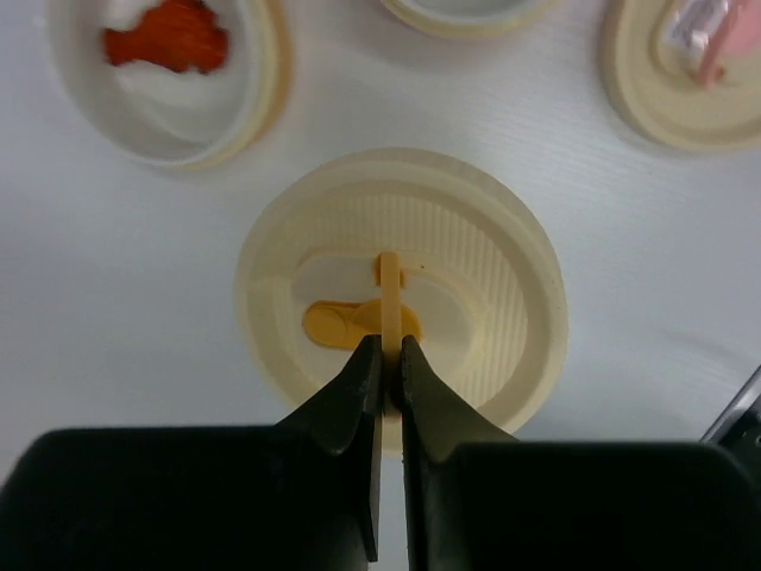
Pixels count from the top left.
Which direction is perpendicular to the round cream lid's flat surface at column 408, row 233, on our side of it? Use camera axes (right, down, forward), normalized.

(-0.22, 0.45, -0.87)

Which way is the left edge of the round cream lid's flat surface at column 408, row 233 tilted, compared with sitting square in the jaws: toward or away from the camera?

Away from the camera

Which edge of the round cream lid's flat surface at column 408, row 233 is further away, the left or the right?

The left edge

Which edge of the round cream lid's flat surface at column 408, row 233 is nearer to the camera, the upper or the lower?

The upper edge

